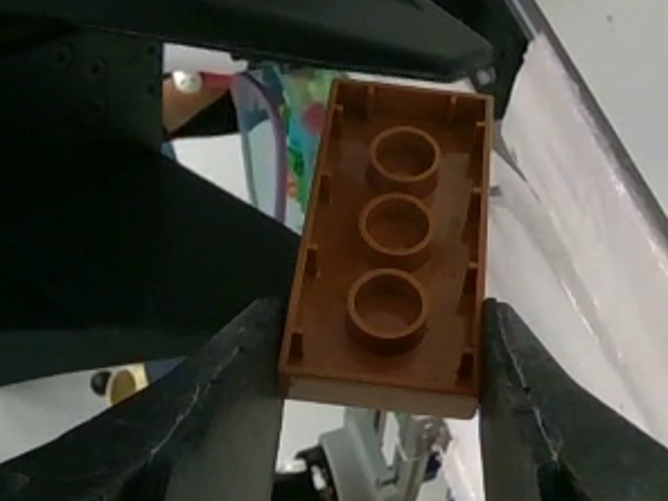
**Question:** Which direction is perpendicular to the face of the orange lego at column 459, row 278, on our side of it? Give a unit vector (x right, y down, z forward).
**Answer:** [0.02, -0.56, -0.83]

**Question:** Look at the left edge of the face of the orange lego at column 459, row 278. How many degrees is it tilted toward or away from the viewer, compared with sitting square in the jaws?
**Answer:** 6 degrees toward the viewer

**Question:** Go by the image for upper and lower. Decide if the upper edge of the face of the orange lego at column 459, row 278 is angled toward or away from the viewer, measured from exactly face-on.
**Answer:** Away from the viewer

